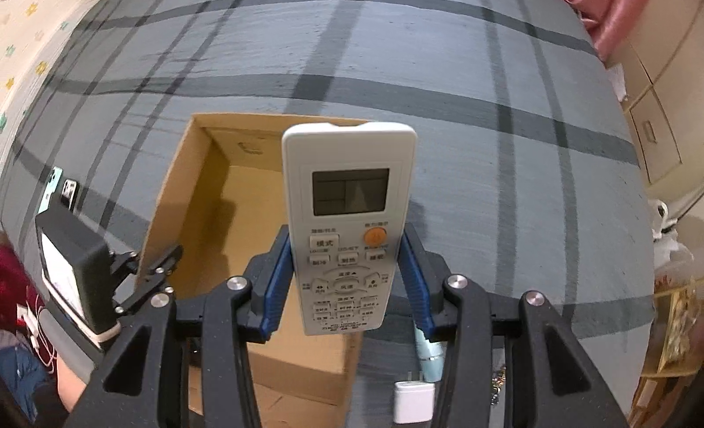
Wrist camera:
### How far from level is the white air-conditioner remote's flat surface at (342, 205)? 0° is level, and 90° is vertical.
49 deg

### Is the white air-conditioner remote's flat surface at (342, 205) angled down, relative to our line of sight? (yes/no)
Yes

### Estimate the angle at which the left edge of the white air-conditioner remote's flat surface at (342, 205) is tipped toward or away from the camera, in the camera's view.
Toward by 6 deg

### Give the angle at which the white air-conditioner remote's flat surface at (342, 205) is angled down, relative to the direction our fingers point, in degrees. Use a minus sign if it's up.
6

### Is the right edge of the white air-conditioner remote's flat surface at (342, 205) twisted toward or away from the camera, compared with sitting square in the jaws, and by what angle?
Away by 6 deg

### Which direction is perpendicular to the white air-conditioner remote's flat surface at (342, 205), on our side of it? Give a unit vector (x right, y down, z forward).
(0.13, 0.53, -0.84)

